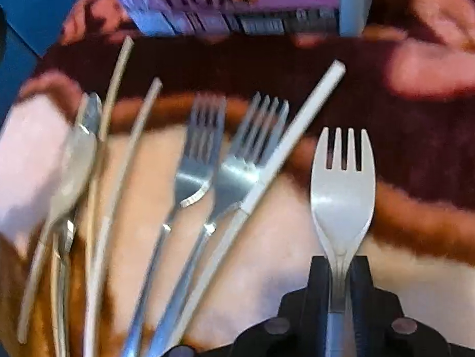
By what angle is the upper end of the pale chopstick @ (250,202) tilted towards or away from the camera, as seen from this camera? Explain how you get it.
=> Ends: upper (342,63); lower (169,347)
Axis, lower to upper (right, down, forward): x=0.54, y=-0.84, z=0.06
Result: away by 1°
